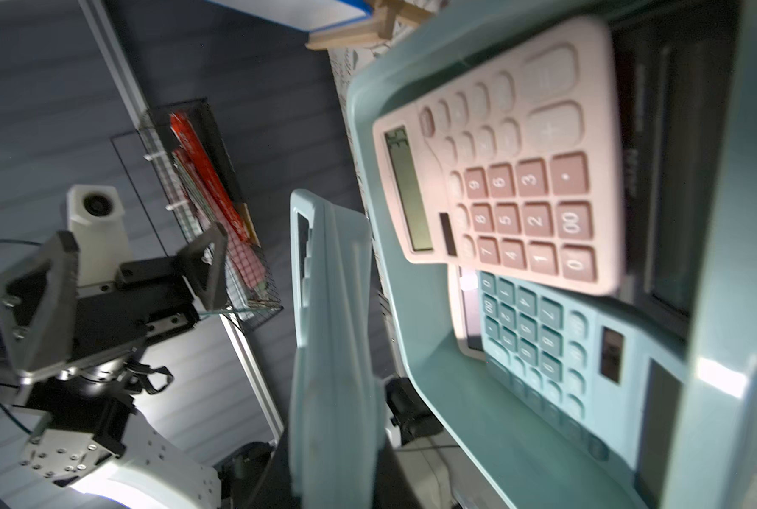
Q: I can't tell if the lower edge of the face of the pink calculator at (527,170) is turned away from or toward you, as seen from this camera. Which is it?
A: away from me
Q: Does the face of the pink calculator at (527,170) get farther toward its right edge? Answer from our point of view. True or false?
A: false
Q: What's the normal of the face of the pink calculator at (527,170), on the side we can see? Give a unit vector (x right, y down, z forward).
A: x=-0.80, y=0.38, z=-0.46
